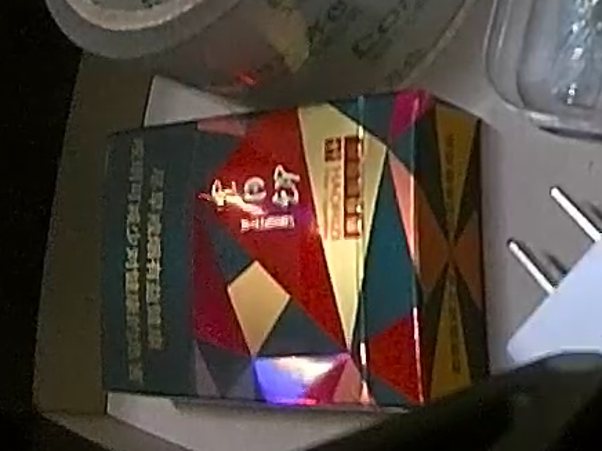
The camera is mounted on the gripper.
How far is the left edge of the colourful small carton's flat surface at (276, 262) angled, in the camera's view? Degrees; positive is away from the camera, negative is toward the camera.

40

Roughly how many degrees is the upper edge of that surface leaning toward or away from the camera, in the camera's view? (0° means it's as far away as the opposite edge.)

7° away.

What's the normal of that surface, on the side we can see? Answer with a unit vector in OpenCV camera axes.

x=-0.61, y=-0.13, z=-0.78

